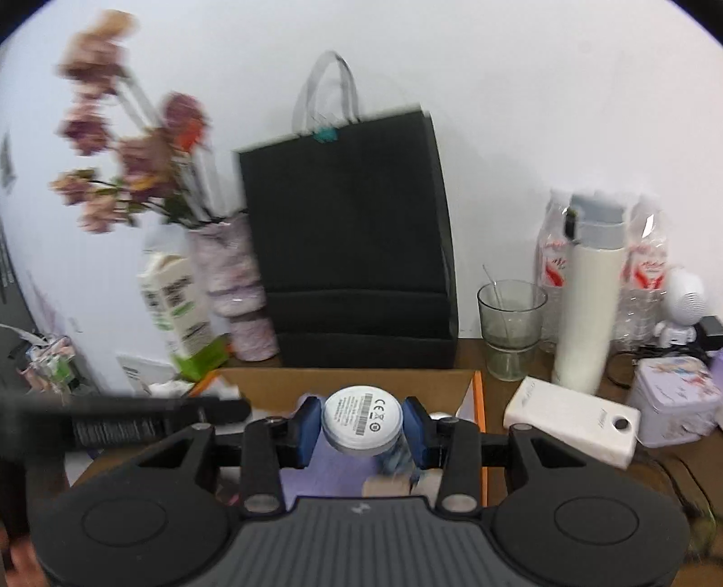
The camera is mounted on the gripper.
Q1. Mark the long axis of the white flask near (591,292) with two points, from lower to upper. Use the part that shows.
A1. (573,389) and (597,194)

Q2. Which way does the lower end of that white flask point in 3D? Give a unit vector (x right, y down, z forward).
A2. x=0.19, y=0.90, z=0.40

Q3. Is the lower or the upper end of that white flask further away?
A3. lower

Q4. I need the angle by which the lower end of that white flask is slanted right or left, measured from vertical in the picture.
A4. left by 7°

